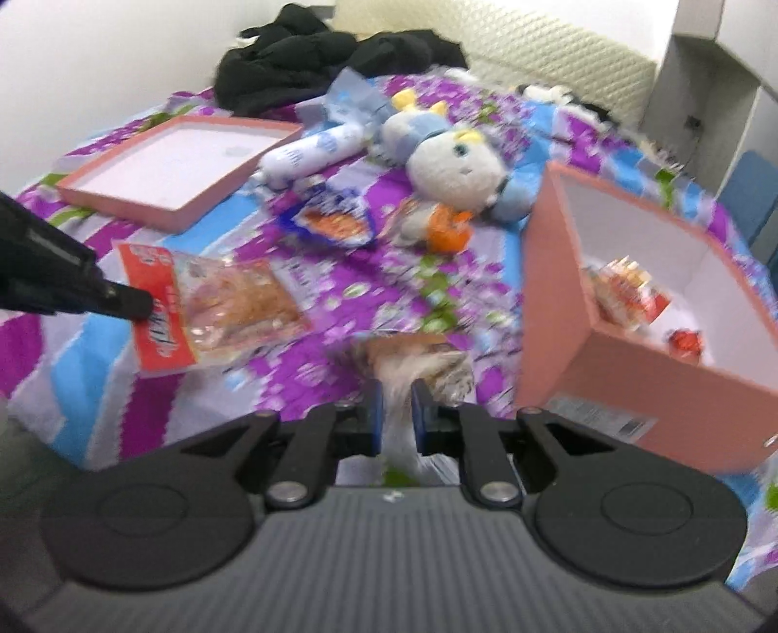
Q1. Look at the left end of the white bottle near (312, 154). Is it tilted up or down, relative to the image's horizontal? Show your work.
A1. Ends: left (257, 180); right (369, 131)
Result: Down

